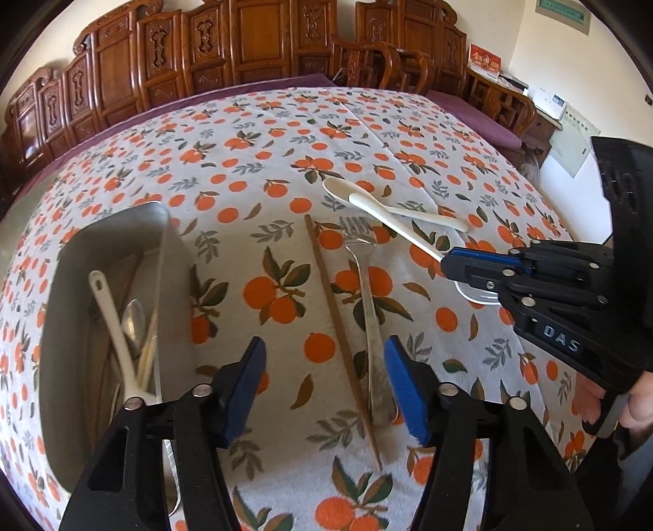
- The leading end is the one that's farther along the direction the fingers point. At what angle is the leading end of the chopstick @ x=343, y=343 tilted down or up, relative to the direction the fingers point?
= 43° up.
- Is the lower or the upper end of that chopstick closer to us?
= The lower end.
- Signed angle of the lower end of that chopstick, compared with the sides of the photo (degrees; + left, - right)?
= -16
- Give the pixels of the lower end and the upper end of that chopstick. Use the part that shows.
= x=380, y=471 and x=306, y=214
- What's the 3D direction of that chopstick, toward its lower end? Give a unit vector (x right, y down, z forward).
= (0.24, 0.81, -0.54)
